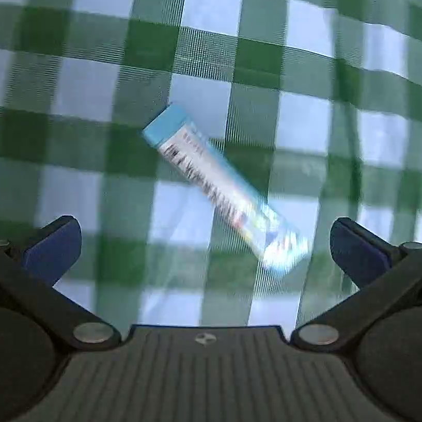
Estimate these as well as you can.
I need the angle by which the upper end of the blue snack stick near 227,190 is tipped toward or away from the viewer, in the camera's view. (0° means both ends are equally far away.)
Toward by 14 degrees
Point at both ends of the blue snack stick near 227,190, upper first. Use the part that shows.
158,115 and 296,265
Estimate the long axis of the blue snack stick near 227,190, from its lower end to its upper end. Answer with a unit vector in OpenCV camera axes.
[-0.66, -0.71, -0.24]
